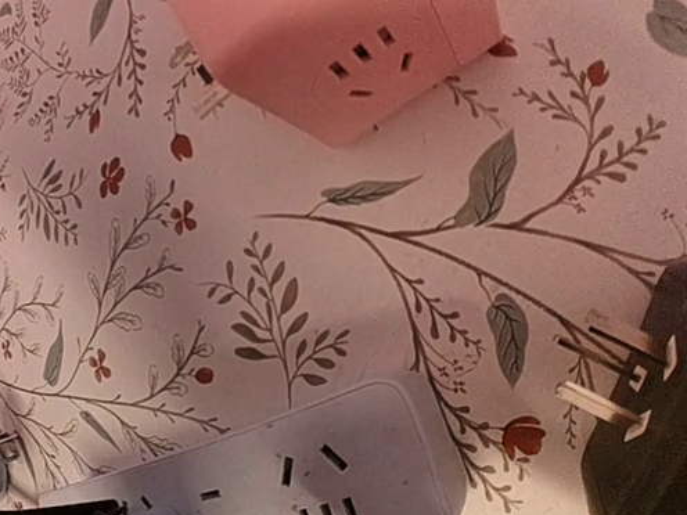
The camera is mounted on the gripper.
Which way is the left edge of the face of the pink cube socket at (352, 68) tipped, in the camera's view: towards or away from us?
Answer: towards
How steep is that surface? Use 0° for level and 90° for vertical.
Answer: 89°
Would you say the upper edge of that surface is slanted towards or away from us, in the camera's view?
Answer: towards
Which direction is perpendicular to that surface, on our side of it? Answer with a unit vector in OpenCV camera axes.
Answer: (0.45, 0.86, -0.22)
